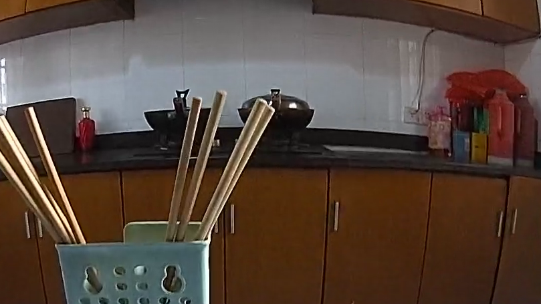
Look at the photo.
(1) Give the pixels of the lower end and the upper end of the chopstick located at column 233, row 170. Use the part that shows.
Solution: column 200, row 239 and column 266, row 102
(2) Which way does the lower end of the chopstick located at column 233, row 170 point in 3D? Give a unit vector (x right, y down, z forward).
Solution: x=-0.45, y=0.88, z=0.17
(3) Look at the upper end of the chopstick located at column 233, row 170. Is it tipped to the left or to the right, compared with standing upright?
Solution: right
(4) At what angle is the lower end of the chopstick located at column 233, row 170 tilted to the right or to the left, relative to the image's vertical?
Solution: 26 degrees left
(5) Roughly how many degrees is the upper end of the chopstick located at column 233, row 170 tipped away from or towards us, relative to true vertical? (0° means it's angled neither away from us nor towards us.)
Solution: 10 degrees towards
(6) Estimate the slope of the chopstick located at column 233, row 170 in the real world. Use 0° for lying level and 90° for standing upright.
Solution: 63 degrees
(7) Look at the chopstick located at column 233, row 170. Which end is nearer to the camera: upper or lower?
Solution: upper
